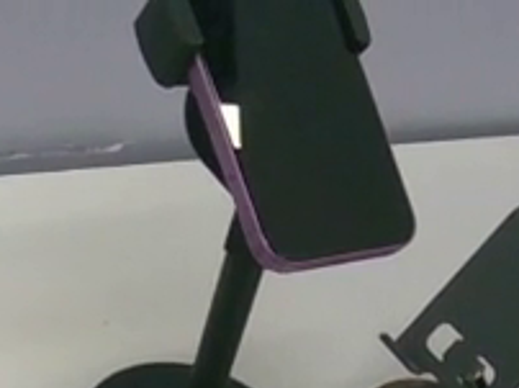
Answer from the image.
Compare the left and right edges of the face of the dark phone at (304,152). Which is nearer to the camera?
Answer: Left
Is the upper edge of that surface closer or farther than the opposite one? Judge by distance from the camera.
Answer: Farther
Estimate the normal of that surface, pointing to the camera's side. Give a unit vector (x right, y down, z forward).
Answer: [0.53, -0.43, -0.73]
